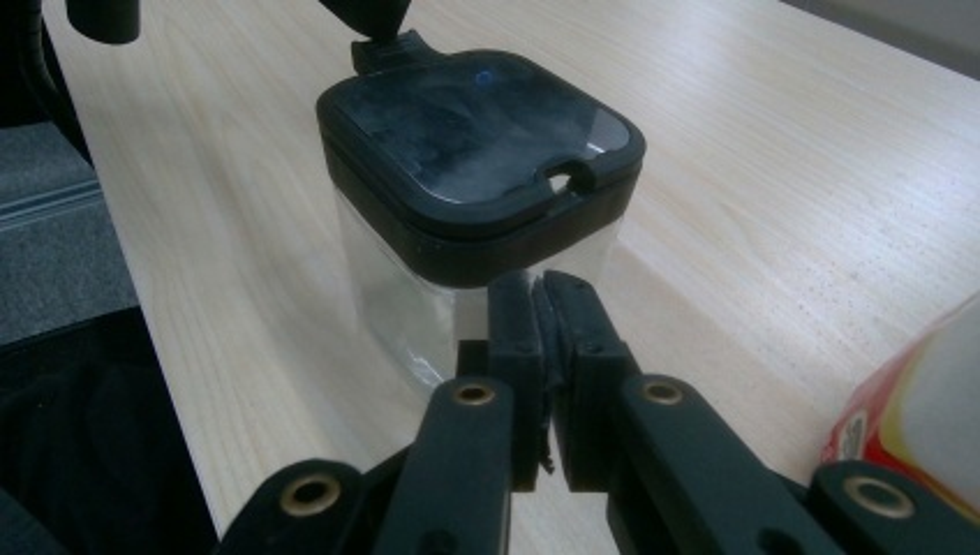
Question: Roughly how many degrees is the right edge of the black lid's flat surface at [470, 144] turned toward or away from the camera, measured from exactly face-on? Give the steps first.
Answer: Normal (right, down, forward): (0.07, -0.64, -0.77)
Result: 4 degrees away from the camera

